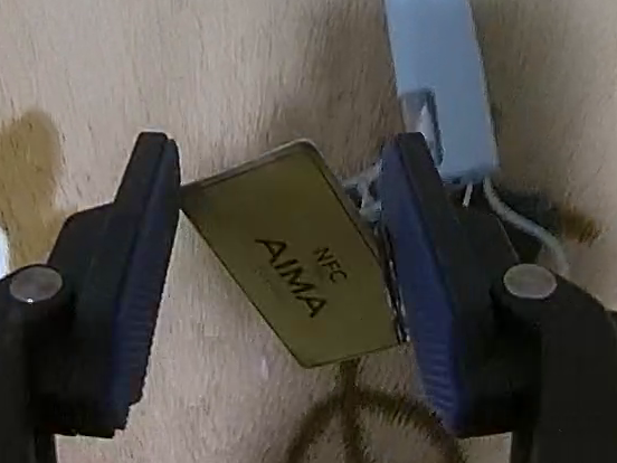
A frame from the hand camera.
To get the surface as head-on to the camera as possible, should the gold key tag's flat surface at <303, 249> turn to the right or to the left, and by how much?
turn it to the right by 7 deg
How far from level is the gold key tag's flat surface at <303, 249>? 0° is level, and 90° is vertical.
33 deg
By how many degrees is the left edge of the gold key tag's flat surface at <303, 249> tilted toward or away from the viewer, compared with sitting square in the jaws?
away from the viewer by 8 deg
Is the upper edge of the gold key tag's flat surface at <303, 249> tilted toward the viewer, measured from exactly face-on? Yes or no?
yes
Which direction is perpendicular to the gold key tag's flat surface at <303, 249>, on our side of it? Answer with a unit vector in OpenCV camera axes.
(-0.09, 0.52, -0.85)
